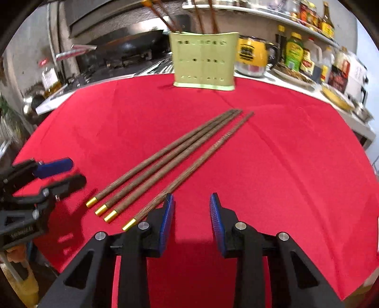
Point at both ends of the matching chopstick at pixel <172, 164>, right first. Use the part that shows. <240, 109> and <105, 221>
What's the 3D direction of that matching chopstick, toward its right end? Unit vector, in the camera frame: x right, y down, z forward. [0.68, -0.56, 0.47]
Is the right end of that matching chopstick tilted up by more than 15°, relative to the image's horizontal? Yes.
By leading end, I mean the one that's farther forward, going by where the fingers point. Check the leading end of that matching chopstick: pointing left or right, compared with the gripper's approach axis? Right.
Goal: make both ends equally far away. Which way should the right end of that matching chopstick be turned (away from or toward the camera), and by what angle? Turn it 30° toward the camera.
